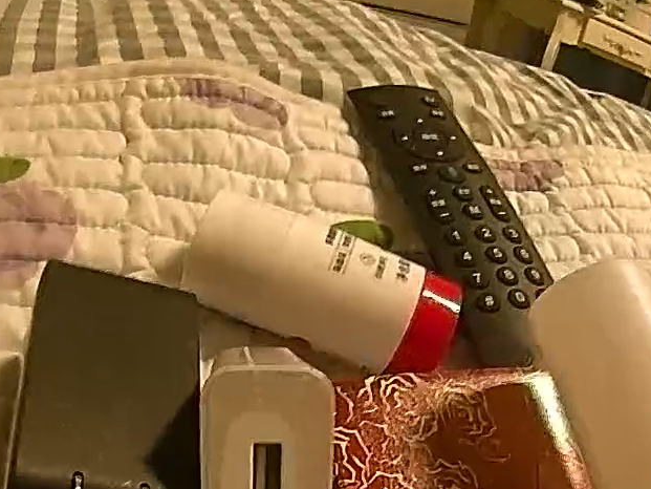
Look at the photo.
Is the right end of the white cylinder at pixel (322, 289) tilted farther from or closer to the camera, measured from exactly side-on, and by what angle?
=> closer to the camera by 1 degree
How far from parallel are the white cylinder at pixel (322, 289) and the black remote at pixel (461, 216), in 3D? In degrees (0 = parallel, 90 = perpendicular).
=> 55 degrees
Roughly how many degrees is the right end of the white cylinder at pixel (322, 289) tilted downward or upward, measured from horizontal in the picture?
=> downward by 24 degrees
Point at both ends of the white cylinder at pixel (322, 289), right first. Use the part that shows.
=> (448, 349) and (193, 237)
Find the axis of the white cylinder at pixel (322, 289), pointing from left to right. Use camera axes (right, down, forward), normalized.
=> [0.92, 0.40, -0.04]
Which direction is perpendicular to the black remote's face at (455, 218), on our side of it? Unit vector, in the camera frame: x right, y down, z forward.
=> [0.05, -0.66, -0.75]
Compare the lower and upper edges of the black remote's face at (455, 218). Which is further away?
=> the upper edge
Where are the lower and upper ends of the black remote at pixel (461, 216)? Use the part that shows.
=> (534, 363) and (375, 76)
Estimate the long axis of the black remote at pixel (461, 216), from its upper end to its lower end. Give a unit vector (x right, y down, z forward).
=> [0.28, 0.73, -0.62]
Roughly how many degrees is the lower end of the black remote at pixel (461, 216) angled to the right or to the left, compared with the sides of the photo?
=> to the right by 29 degrees
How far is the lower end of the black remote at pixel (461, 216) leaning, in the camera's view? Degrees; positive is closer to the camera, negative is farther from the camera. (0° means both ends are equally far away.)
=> 39
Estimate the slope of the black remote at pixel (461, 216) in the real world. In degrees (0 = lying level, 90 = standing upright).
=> 17 degrees
